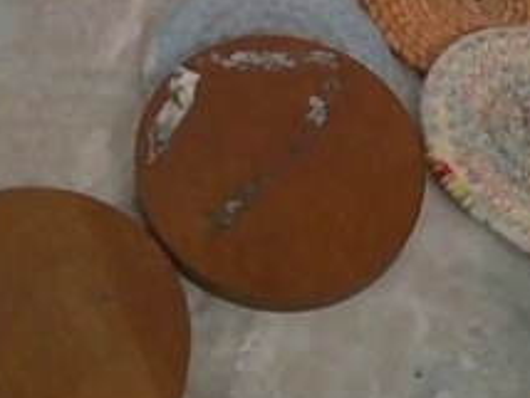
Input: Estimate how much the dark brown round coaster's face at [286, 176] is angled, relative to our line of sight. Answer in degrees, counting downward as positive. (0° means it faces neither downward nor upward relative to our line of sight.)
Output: -27
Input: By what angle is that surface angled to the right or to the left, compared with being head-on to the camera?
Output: 9° right
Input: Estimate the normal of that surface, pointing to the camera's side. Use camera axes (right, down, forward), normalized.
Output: (0.13, -0.42, -0.90)
